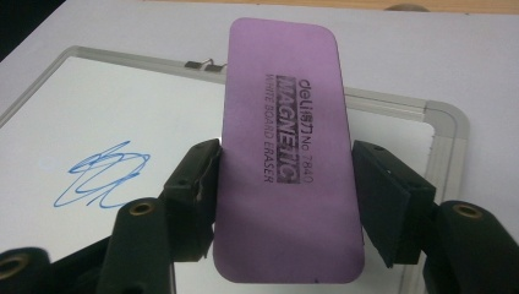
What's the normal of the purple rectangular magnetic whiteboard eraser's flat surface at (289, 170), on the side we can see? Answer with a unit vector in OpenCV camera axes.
[0.04, -0.35, -0.94]
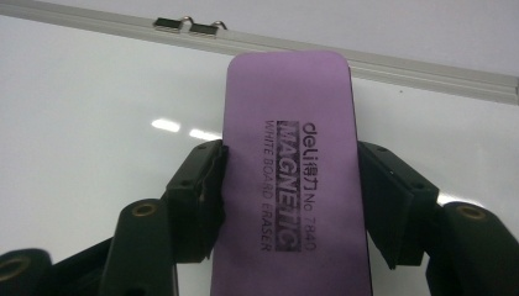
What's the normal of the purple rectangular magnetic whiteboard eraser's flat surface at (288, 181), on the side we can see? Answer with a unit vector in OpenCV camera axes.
[-0.07, -0.31, -0.95]
